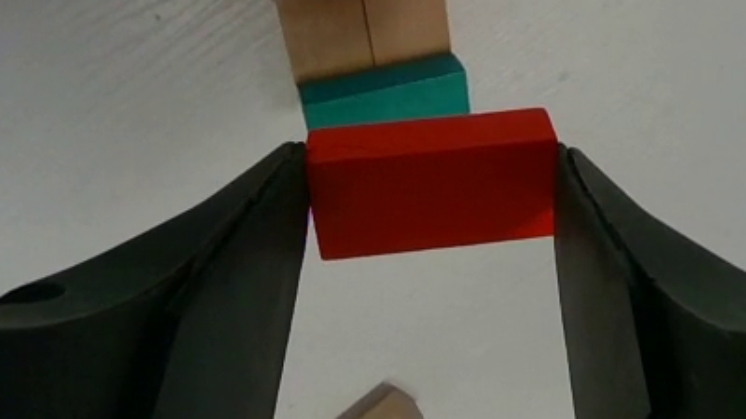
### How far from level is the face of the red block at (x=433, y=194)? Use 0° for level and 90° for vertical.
11 degrees

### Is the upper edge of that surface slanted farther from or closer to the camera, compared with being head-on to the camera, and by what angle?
closer to the camera by 35 degrees

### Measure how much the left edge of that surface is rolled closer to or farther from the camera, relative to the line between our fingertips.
closer to the camera by 6 degrees

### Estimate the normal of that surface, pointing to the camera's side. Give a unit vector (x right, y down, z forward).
[0.00, 0.59, -0.81]

